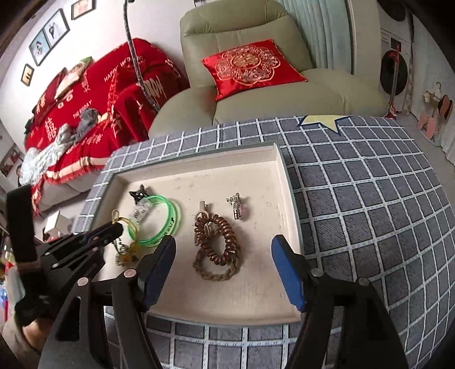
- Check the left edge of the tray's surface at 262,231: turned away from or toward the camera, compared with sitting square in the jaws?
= away
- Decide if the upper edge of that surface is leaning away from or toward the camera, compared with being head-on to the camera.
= away
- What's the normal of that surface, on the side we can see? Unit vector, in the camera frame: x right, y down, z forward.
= [-0.21, -0.61, -0.76]
